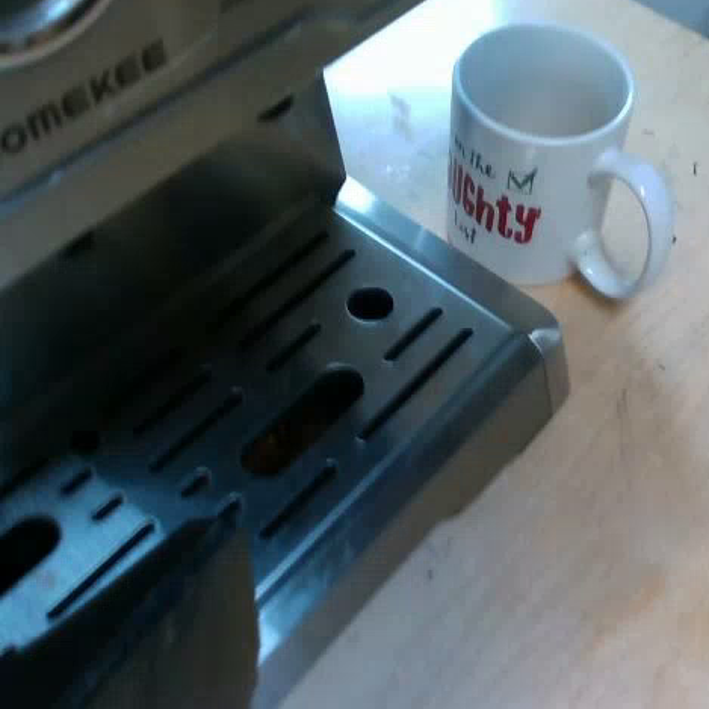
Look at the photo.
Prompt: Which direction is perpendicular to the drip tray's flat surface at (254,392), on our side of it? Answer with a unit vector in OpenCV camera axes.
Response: [-0.05, -0.57, -0.82]

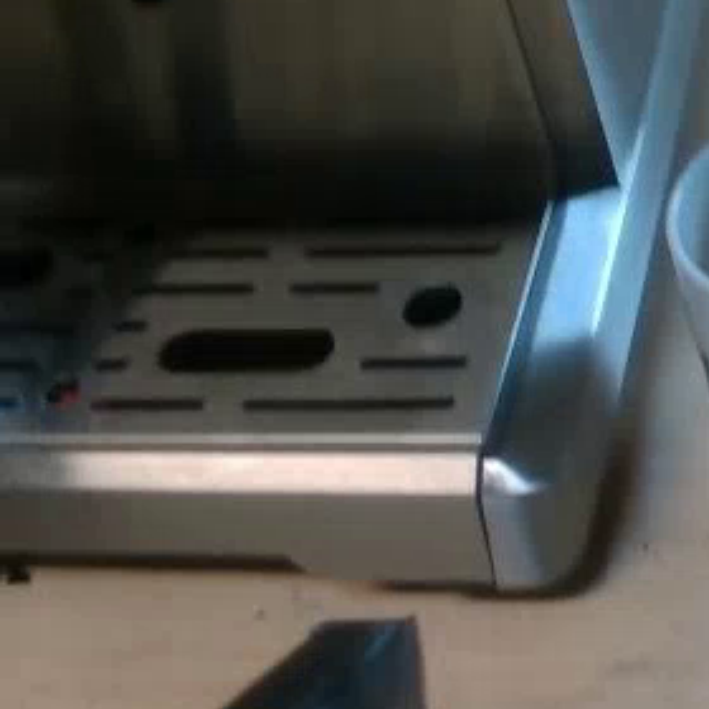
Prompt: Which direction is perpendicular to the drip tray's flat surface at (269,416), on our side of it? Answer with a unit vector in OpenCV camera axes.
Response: [-0.33, -0.64, -0.70]

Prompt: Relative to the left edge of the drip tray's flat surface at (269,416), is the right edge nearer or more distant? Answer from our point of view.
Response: Nearer.

